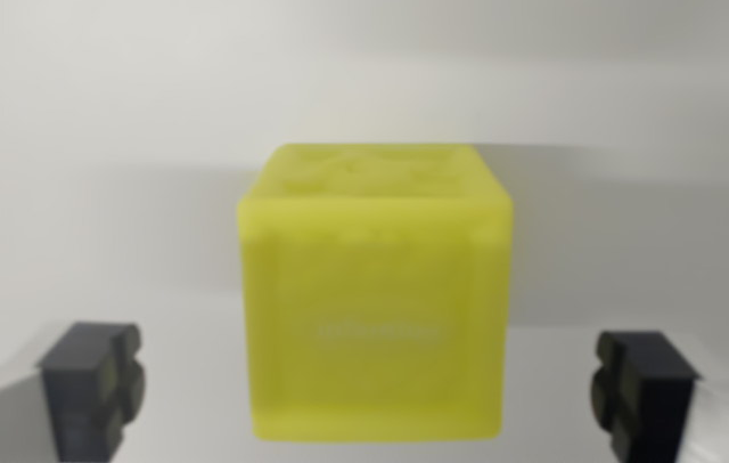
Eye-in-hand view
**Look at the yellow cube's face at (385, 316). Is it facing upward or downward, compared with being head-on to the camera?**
downward

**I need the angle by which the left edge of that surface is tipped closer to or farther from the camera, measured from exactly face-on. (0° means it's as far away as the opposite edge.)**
closer to the camera by 4 degrees

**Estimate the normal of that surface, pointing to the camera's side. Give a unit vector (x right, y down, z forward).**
x=0.02, y=0.32, z=-0.95

